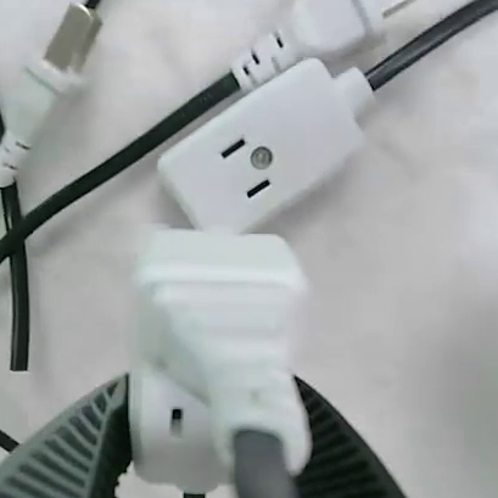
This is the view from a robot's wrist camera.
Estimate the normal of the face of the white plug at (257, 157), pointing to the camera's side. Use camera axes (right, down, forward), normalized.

[0.00, 0.14, -0.99]

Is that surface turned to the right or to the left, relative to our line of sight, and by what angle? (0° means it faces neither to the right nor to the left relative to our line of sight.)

1 deg to the right

